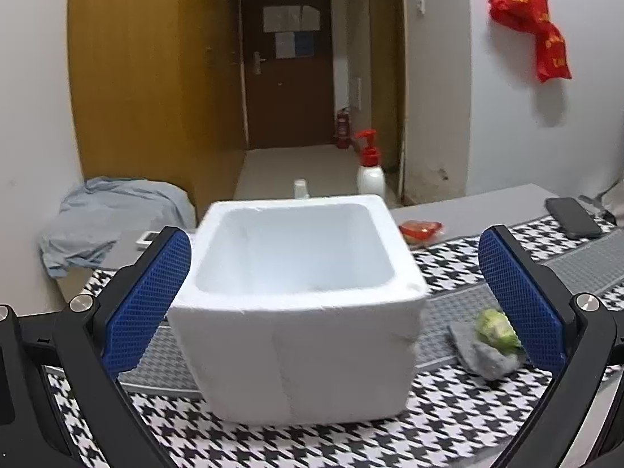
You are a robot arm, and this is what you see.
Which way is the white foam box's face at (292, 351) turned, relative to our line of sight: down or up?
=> Down
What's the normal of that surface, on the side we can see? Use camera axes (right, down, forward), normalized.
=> [0.03, 0.49, -0.87]
